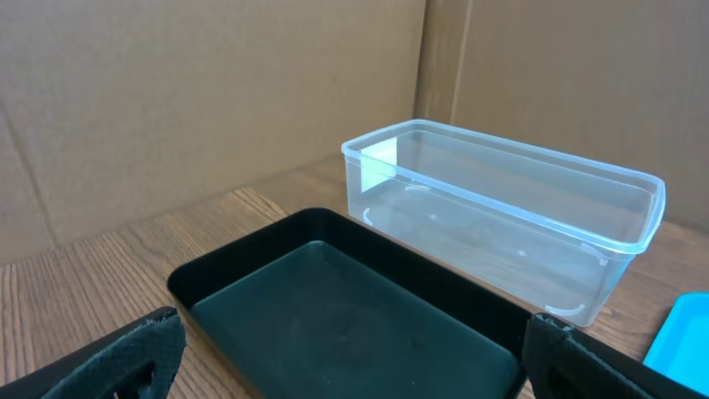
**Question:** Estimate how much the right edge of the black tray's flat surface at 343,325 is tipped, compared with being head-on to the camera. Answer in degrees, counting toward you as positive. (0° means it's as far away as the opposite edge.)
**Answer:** 0

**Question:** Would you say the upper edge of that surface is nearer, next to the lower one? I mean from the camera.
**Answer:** nope

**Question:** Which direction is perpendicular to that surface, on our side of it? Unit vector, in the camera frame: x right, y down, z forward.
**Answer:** x=0.01, y=-0.88, z=-0.48

